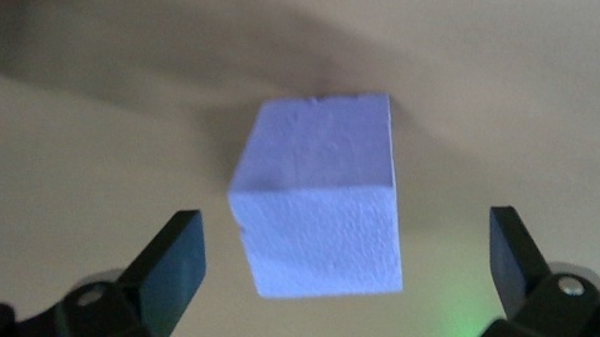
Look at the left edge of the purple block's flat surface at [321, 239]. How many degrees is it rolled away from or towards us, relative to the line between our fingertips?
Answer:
0°
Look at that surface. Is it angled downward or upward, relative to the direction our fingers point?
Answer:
down
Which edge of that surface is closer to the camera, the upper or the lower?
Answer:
upper
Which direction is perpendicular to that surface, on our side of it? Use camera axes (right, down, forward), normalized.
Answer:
x=-0.12, y=0.66, z=-0.74
